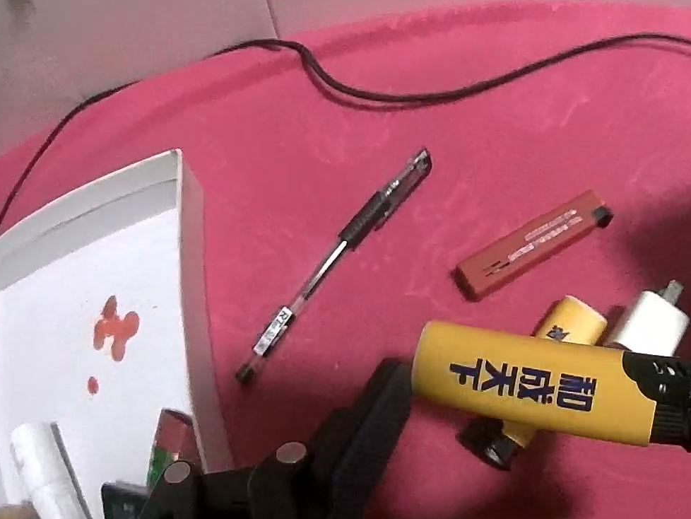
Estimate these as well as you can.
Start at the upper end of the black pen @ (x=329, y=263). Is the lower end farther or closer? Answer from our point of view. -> closer
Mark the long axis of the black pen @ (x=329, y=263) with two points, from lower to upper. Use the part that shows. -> (x=237, y=380) and (x=432, y=154)
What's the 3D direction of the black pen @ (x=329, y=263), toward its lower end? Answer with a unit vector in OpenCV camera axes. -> (-0.66, 0.73, -0.16)
